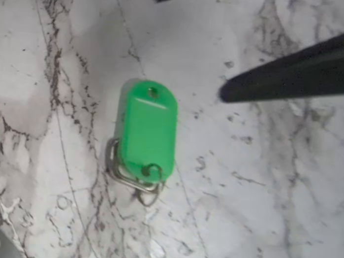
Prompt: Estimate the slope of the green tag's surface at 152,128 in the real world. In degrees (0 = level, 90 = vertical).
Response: 1 degree

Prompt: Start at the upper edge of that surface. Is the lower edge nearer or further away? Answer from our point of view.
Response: nearer

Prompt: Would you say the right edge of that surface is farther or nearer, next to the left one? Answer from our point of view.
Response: farther

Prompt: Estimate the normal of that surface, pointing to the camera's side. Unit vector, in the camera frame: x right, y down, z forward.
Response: (0.53, -0.31, -0.79)

